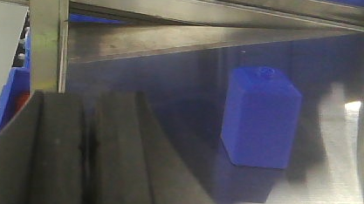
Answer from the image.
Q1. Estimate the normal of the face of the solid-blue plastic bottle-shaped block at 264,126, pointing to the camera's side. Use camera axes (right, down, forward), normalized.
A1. (0.09, 0.45, -0.89)

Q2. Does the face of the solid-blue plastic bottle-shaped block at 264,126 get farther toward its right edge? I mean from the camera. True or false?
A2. True

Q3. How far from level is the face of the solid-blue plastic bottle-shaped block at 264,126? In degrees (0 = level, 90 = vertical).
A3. 90°

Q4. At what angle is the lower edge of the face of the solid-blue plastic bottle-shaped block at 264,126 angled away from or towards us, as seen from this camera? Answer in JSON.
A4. {"direction": "away", "degrees": 30}

